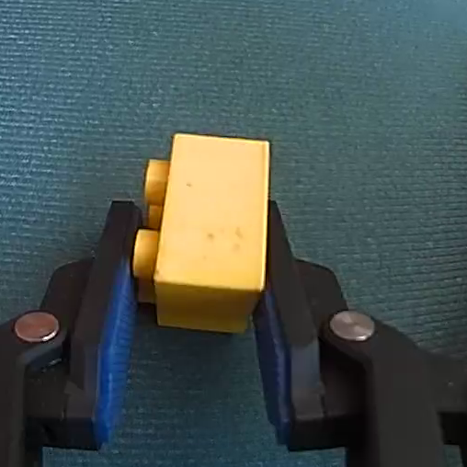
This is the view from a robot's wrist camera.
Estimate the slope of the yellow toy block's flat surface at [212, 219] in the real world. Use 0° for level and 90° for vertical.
5 degrees.
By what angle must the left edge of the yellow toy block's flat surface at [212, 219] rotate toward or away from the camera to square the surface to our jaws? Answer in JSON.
{"turn": "away", "degrees": 1}
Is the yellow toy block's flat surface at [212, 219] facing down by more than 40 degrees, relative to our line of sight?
No.
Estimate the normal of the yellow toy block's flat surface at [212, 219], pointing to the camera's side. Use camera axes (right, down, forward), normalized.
[0.10, -0.41, -0.91]
